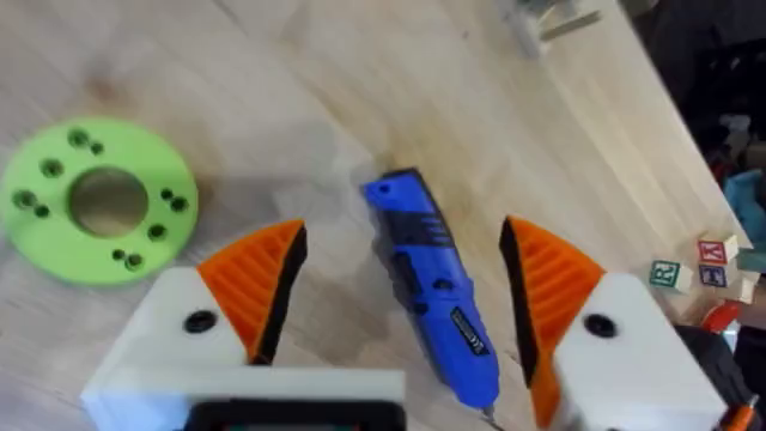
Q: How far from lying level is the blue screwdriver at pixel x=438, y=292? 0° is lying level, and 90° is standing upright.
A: 3°
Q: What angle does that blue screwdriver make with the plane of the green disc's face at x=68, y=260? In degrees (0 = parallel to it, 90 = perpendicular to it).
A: 4°
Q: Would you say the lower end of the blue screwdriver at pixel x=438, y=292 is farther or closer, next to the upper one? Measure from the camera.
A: farther
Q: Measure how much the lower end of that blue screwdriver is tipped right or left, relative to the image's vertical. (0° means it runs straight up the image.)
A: right by 22°
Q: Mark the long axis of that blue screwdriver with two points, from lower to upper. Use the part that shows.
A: x=493, y=429 and x=390, y=172
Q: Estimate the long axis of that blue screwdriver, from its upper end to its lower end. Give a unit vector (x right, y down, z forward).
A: x=0.37, y=0.90, z=0.21
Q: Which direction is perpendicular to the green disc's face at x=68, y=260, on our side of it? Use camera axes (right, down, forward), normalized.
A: x=0.47, y=0.08, z=-0.88
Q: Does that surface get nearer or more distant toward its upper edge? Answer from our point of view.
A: nearer
